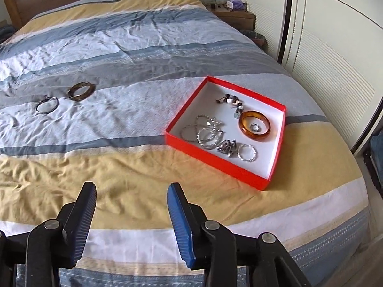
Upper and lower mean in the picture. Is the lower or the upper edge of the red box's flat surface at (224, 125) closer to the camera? the lower edge
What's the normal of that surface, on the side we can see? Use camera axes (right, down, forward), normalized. x=0.07, y=-0.59, z=-0.81
